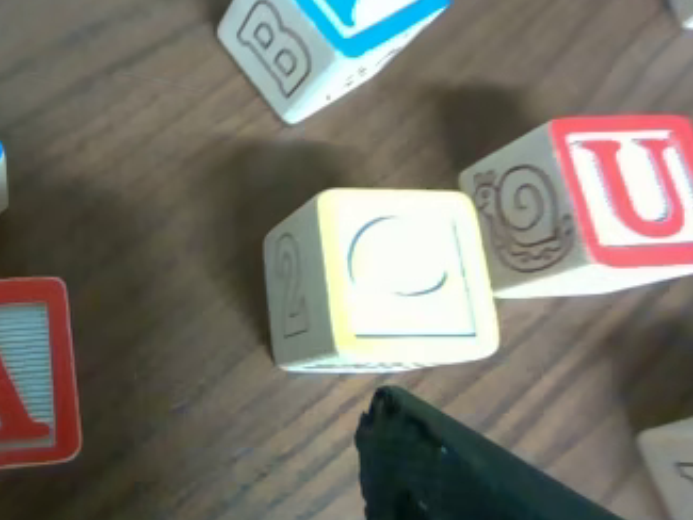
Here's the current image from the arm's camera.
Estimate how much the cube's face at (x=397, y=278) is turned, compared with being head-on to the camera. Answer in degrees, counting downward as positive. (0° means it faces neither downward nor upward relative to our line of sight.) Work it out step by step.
Normal (right, down, forward): (0.42, -0.17, -0.89)
Result: -10
